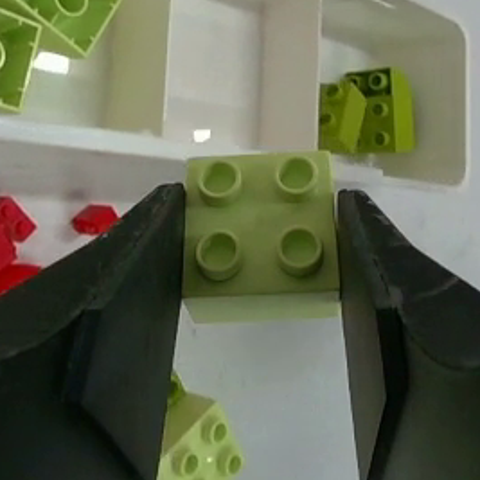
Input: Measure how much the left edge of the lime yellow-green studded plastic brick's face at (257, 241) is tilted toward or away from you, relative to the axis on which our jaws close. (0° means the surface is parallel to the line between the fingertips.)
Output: 2 deg toward me
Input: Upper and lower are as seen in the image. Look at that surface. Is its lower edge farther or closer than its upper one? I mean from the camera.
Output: closer
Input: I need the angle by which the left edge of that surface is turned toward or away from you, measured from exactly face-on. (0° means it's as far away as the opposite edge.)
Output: 2 deg away from me
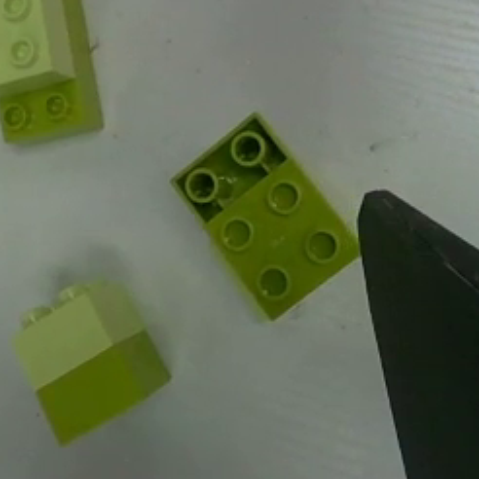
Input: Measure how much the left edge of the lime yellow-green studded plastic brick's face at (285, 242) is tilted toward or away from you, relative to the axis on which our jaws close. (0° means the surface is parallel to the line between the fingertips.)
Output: 15 deg away from me
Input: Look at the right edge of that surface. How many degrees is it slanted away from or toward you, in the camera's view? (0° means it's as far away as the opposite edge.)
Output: 9 deg toward me
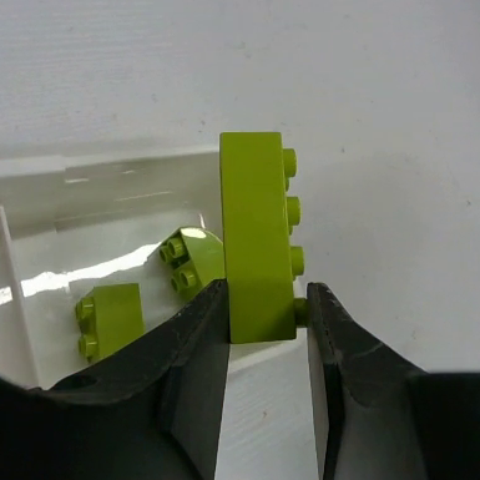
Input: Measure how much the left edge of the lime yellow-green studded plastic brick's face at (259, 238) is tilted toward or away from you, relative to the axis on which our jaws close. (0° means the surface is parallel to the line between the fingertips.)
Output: 5 deg toward me
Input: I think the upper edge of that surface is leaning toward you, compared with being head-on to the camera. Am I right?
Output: no
